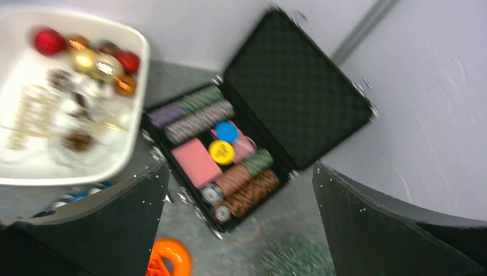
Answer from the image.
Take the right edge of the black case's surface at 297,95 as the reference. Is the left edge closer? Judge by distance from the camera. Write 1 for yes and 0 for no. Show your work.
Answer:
Normal (right, down, forward): [-0.56, 0.23, -0.79]
Result: 0
